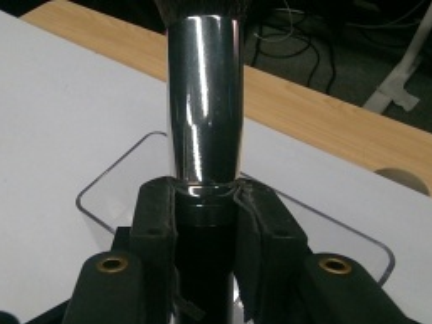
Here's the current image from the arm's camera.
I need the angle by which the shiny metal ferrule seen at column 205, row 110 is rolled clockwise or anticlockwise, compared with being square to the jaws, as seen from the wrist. anticlockwise by 1°
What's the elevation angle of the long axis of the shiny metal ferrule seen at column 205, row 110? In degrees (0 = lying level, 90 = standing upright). 46°
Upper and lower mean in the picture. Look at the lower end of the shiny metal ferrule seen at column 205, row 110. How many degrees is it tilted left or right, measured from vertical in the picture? 0°
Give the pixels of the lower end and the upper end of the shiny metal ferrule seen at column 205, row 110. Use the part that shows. column 205, row 195 and column 205, row 16
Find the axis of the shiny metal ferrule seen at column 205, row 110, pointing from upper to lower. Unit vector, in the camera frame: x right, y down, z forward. [0.00, 1.00, 0.06]
